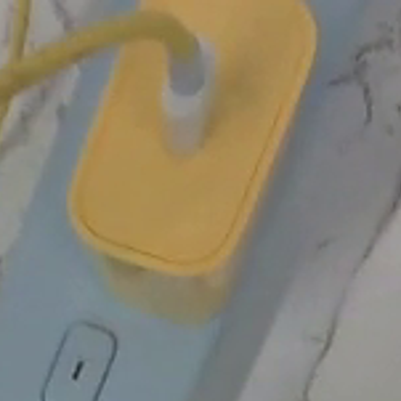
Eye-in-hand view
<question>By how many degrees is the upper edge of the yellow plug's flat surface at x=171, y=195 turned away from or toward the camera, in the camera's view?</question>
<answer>away from the camera by 15 deg</answer>
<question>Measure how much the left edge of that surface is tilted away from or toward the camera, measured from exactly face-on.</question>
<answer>toward the camera by 3 deg</answer>
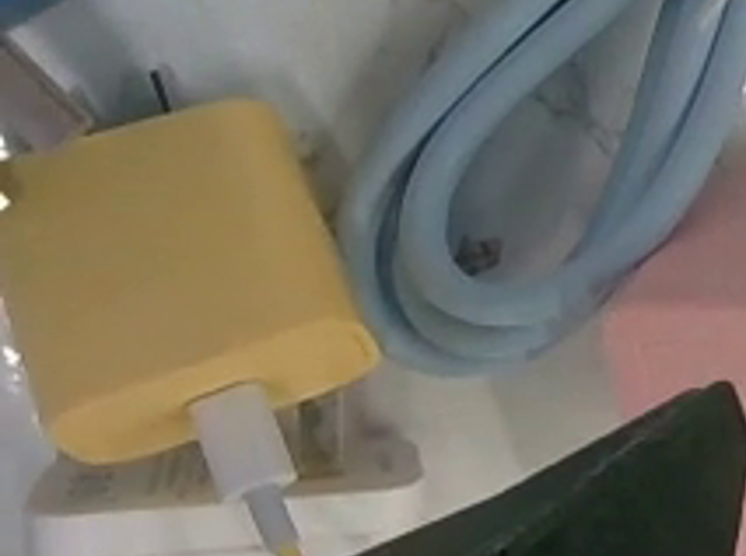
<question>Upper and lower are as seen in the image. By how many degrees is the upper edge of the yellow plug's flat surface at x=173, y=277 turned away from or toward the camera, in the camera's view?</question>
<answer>away from the camera by 15 deg</answer>
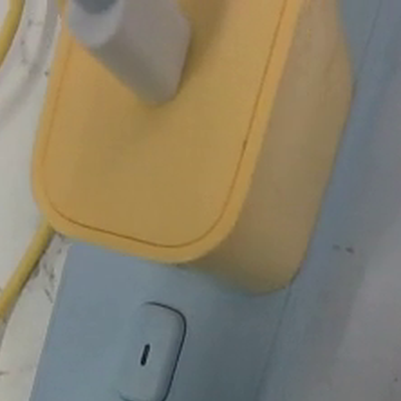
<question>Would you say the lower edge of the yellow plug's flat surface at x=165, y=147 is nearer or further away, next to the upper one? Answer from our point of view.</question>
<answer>nearer</answer>
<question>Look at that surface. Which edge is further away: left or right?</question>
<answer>the left edge</answer>
